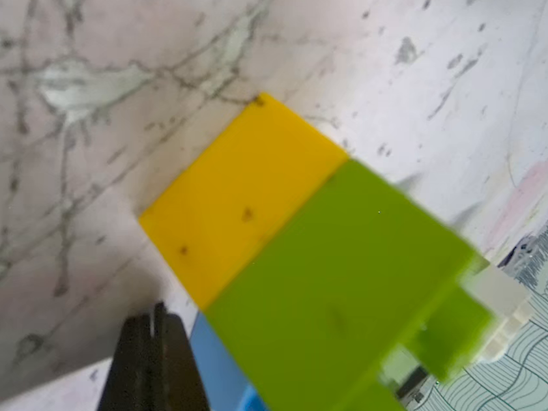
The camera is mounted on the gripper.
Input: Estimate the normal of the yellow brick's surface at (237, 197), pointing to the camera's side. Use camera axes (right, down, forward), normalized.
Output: x=-0.23, y=-0.37, z=-0.90
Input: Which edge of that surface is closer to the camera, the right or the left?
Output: The right edge.
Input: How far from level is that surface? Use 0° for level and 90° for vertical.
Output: 90 degrees.
